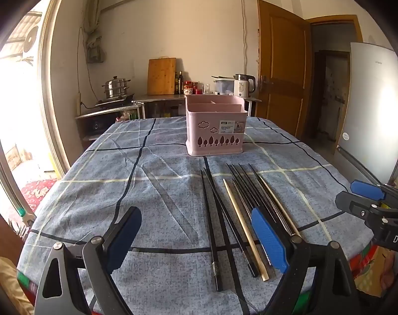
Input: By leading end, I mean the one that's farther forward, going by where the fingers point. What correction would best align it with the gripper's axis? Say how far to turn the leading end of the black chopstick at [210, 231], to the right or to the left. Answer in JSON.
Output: {"turn": "right", "degrees": 4}
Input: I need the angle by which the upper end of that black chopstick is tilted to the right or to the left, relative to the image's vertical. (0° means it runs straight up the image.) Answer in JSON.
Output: {"direction": "left", "degrees": 9}
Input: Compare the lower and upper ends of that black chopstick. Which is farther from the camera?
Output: Upper.
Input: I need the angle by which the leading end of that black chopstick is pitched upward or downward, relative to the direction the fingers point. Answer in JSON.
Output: {"direction": "up", "degrees": 18}
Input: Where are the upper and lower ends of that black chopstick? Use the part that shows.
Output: [201, 170] and [219, 291]
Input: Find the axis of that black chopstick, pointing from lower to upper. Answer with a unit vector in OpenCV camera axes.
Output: (-0.08, -0.50, 0.86)
